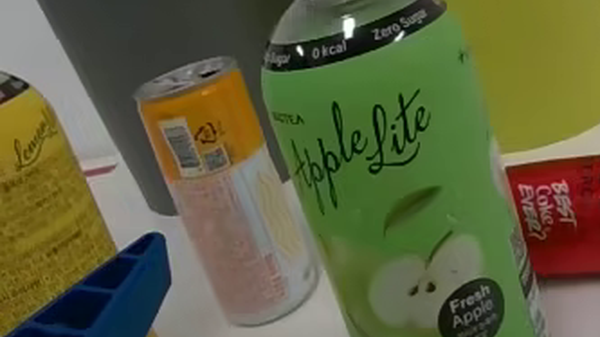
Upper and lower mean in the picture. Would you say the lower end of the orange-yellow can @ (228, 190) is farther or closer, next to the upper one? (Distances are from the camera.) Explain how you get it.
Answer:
Ends: lower (277, 317); upper (181, 67)
Axis, upper to lower (right, down, forward): (0.32, 0.87, 0.37)
Result: Farther.
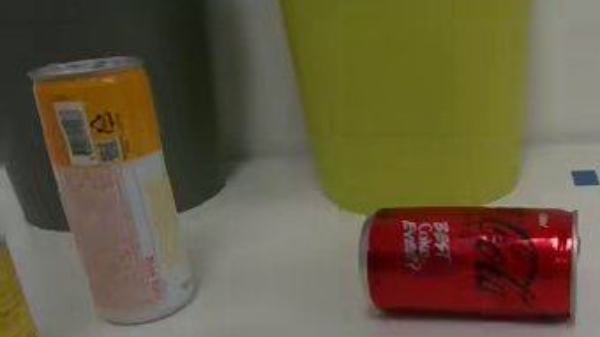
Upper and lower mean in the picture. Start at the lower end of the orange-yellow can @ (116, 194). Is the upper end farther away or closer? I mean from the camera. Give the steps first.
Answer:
Ends: upper (81, 60); lower (149, 320)
Axis, lower to upper (right, down, forward): (-0.13, -0.95, -0.29)
Result: Closer.
